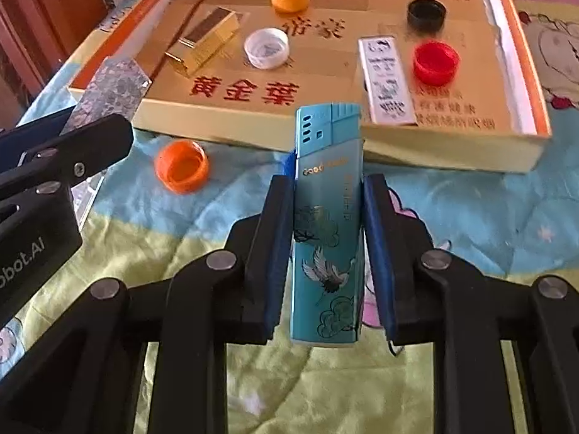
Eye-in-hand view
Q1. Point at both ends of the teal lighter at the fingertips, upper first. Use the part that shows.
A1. 326,103 and 325,346

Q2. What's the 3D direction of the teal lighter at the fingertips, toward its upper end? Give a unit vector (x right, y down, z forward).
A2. x=0.03, y=-0.99, z=0.14

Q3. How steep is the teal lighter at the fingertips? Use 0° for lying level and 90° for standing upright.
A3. 18°

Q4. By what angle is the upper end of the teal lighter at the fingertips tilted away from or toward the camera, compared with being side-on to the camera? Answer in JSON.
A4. {"direction": "away", "degrees": 8}

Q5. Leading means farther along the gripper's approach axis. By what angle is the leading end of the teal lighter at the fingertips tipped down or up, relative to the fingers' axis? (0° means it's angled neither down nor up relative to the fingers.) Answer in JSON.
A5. {"direction": "up", "degrees": 48}

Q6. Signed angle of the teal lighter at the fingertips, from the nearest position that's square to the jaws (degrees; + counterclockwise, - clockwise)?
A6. 0

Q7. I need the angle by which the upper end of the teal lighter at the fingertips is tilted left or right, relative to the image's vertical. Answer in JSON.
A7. {"direction": "none", "degrees": 0}

